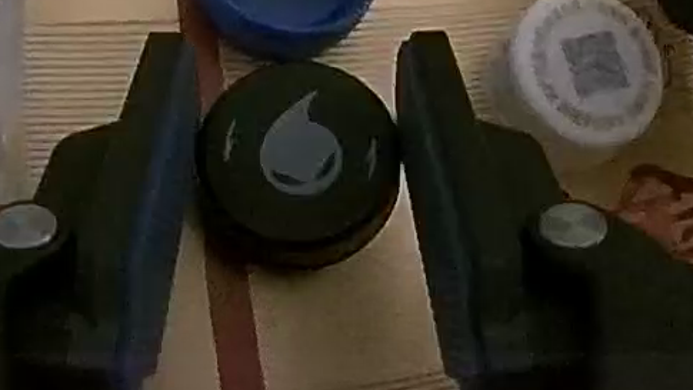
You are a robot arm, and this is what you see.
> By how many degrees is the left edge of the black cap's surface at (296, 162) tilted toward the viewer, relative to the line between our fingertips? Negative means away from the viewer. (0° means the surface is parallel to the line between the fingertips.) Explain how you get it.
Normal (right, down, forward): (0.01, -0.19, -0.98)
Line between the fingertips: (1.00, -0.01, 0.07)
Result: -3
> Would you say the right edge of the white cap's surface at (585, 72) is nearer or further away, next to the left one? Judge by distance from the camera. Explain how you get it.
Normal (right, down, forward): (0.22, -0.18, -0.96)
Result: further away
